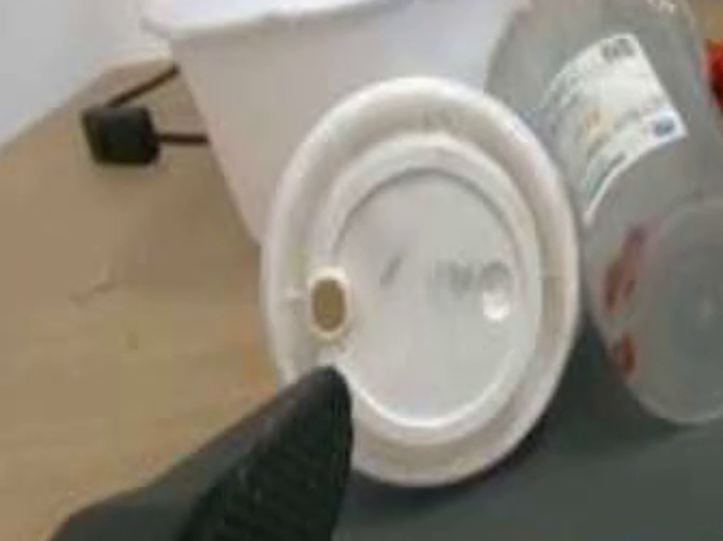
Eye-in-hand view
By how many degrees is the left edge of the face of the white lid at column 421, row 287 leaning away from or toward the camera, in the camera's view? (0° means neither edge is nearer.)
0 deg
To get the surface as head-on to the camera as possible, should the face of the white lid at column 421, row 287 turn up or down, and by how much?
turn it up by 6 deg
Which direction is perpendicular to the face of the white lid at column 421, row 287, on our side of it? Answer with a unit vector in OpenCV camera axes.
[-0.05, 0.10, -0.99]
